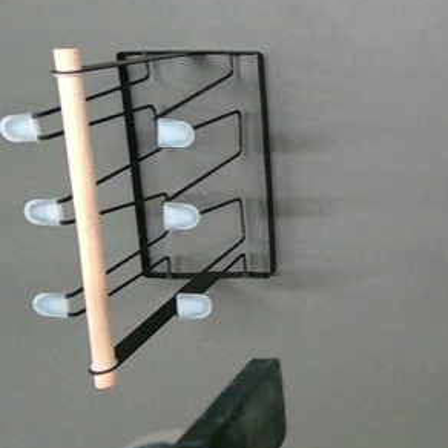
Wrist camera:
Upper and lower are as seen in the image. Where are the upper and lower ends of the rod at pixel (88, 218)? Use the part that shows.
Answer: (67, 49) and (109, 387)
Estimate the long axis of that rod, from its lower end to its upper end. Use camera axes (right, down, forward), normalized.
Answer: [-0.10, -0.97, -0.21]
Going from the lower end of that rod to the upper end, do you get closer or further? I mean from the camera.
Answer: closer
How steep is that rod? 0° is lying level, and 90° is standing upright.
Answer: 5 degrees
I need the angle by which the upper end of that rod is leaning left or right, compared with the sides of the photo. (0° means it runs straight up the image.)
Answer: 7 degrees left
